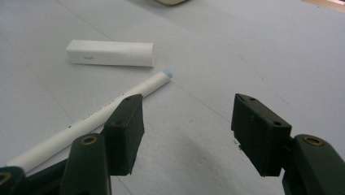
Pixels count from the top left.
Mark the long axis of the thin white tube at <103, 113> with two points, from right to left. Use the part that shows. <169, 71> and <12, 171>
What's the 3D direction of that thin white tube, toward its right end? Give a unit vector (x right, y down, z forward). x=0.75, y=-0.54, z=0.39
